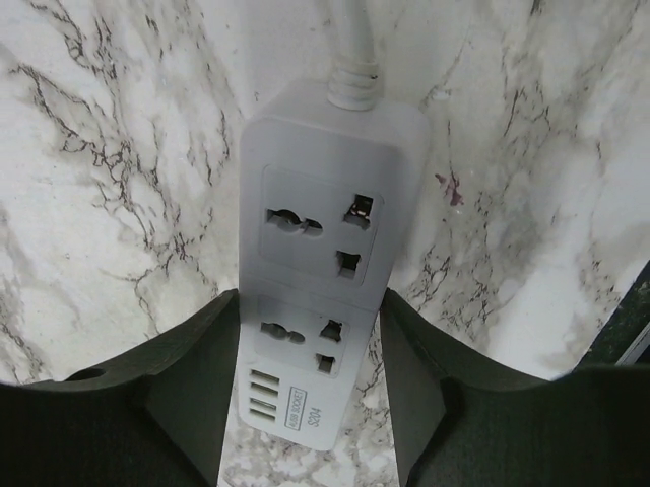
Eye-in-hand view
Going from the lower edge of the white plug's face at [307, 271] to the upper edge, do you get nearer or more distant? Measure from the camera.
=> Nearer.
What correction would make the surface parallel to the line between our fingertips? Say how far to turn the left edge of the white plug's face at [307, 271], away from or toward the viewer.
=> Turn it 15° toward the viewer.
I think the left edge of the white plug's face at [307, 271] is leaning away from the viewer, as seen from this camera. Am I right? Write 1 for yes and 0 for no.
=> 1
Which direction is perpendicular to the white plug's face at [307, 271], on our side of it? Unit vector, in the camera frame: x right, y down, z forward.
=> x=-0.27, y=0.53, z=-0.81
